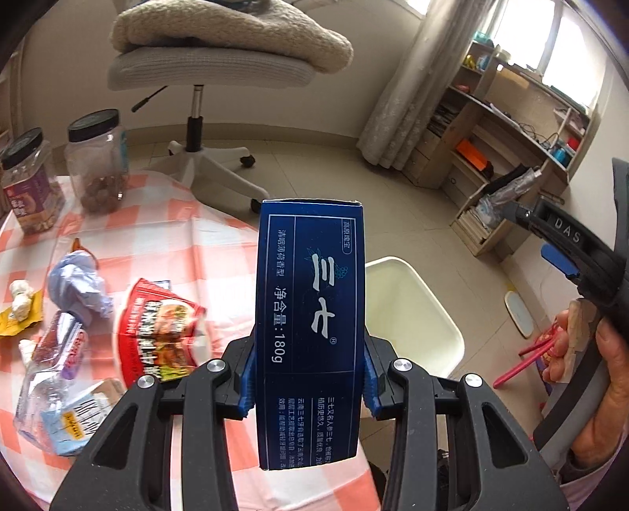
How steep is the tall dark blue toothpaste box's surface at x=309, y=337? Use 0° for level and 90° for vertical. 34 degrees.
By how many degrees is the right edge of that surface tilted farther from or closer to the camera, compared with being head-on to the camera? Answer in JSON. {"direction": "farther", "degrees": 7}
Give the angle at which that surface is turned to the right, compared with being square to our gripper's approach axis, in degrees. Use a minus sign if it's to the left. 6
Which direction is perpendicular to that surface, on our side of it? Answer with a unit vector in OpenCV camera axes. x=0.13, y=-0.15, z=-0.98
